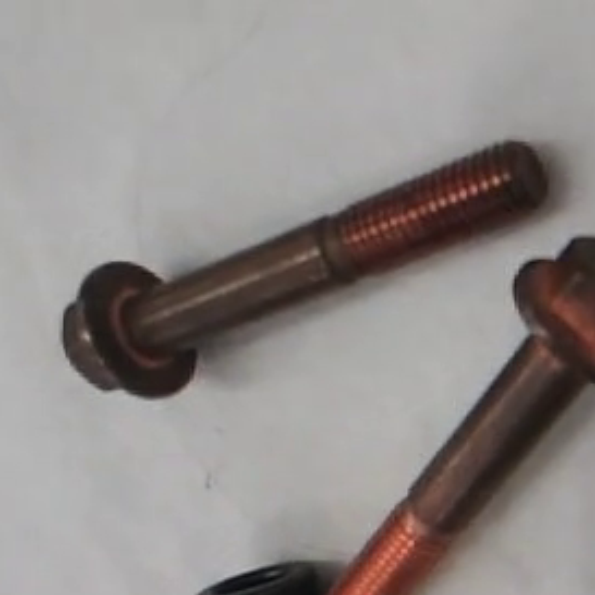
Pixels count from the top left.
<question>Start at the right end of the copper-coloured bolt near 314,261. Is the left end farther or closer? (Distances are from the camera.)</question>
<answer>Farther</answer>
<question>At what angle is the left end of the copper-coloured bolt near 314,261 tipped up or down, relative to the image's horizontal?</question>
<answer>Down by 23°</answer>
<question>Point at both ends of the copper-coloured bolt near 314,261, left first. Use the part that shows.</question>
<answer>71,362 and 541,165</answer>
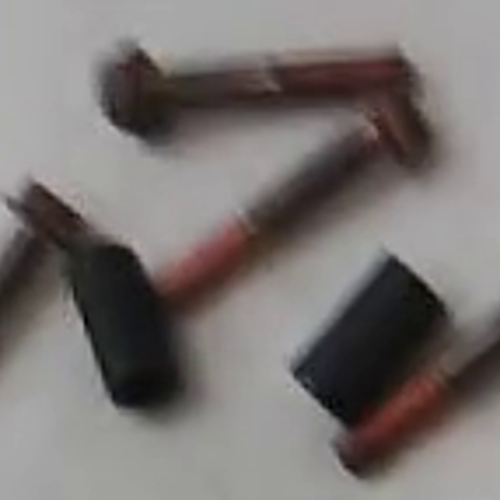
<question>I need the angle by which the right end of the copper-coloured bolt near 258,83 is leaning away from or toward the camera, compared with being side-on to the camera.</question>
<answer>Toward the camera by 27°</answer>
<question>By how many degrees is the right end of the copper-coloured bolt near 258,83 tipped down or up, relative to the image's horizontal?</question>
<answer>Up by 6°</answer>
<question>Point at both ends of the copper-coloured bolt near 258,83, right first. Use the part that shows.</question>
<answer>414,66 and 100,99</answer>
